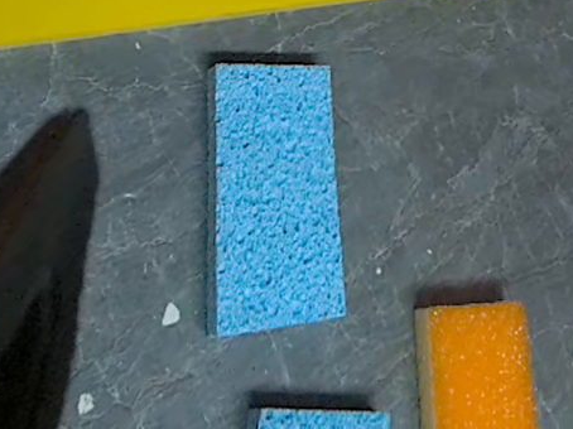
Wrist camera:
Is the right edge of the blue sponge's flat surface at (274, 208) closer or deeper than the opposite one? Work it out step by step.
Normal (right, down, forward): [0.47, -0.09, -0.88]
Result: deeper
